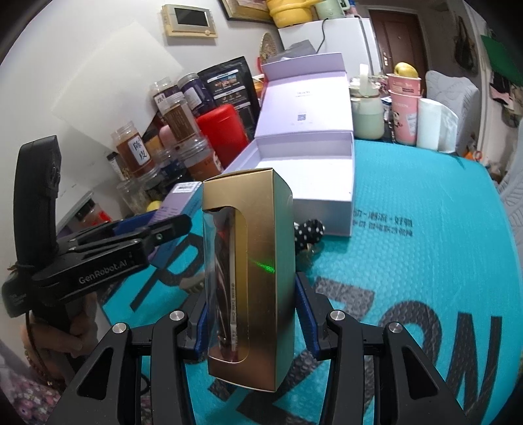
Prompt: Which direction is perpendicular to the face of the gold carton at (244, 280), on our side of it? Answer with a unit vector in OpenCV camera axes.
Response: [-0.23, -0.21, -0.95]

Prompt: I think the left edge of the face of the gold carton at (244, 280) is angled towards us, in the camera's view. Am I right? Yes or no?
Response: no

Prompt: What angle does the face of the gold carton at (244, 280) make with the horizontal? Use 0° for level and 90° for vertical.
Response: 35 degrees

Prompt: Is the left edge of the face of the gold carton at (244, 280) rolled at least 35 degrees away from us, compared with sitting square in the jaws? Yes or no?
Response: no

